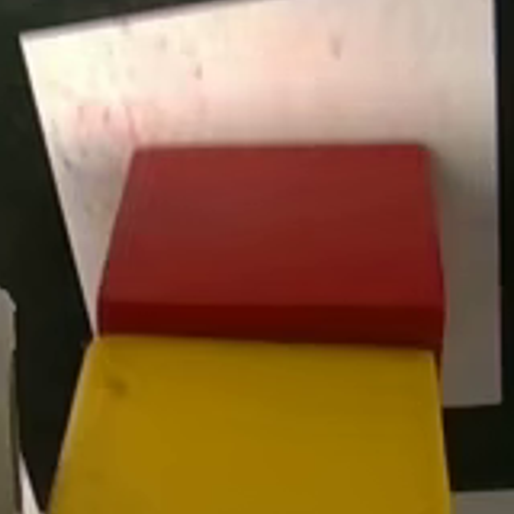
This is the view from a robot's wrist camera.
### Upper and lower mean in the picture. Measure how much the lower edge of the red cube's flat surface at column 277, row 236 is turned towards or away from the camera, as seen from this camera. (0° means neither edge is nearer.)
towards by 58 deg

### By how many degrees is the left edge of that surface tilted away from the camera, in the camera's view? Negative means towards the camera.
0

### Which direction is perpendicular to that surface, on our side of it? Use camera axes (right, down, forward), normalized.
x=-0.01, y=-0.84, z=-0.55

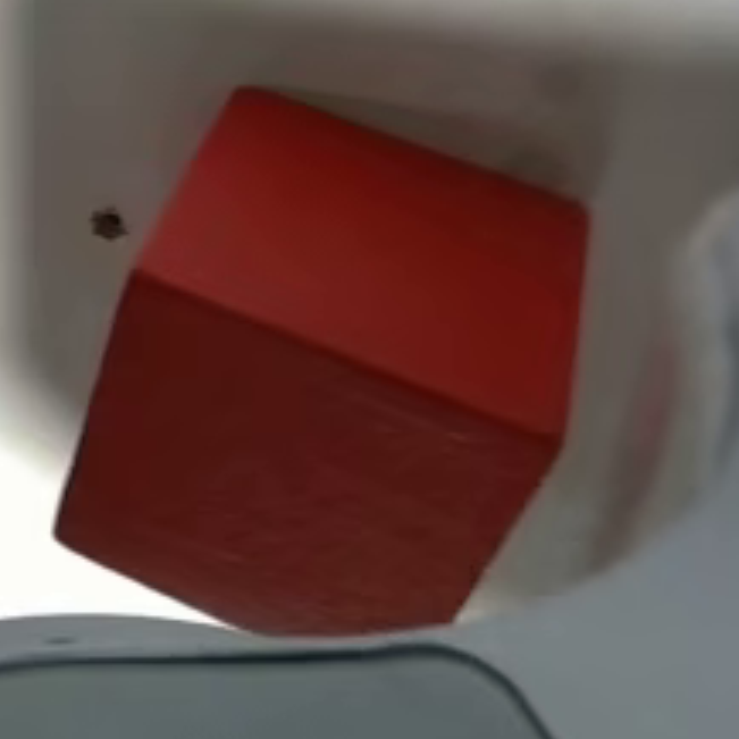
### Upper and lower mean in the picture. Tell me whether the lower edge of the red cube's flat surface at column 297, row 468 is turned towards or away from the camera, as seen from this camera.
away

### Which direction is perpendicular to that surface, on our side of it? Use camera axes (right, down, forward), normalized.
x=-0.19, y=0.57, z=-0.80

